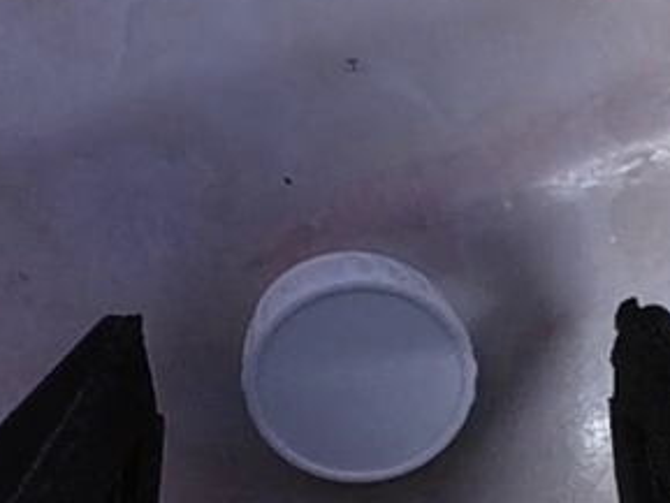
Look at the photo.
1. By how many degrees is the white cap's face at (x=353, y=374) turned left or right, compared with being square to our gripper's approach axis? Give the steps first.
Normal (right, down, forward): x=0.04, y=0.21, z=-0.98
Fingers: x=0.03, y=-0.73, z=0.68
Result: 7° right
